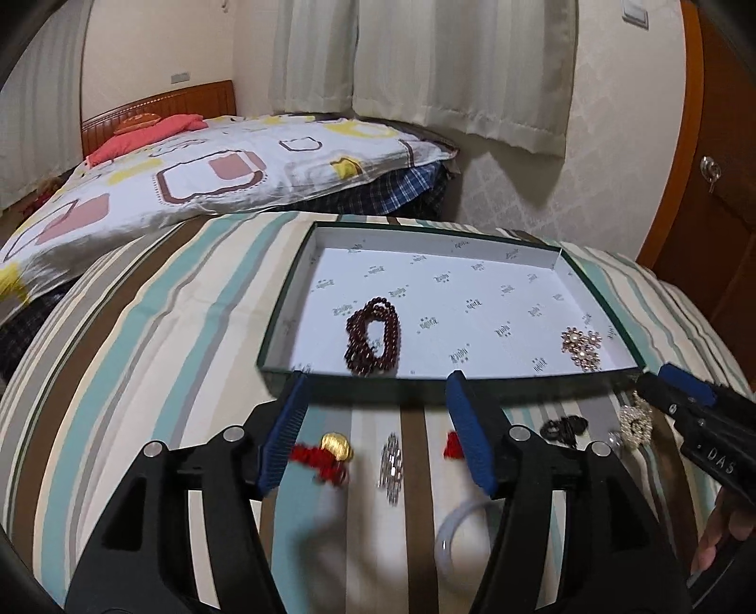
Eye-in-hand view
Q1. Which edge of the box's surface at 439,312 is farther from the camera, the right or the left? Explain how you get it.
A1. Normal (right, down, forward): x=0.08, y=-0.75, z=-0.66
Result: Right.

